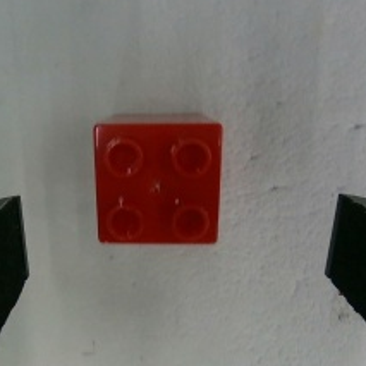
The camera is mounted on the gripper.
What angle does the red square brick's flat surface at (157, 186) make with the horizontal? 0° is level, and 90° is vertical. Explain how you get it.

Normal (right, down, forward): (0.09, 0.22, -0.97)
Up: (0.08, 0.23, -0.97)
Result: 1 deg.

